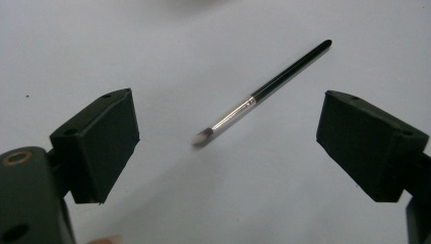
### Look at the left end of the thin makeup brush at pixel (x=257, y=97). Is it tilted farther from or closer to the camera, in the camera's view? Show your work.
Ends: left (x=193, y=144); right (x=331, y=41)
Axis, right to left (right, down, forward): x=-0.76, y=0.56, z=-0.33
Result: Closer

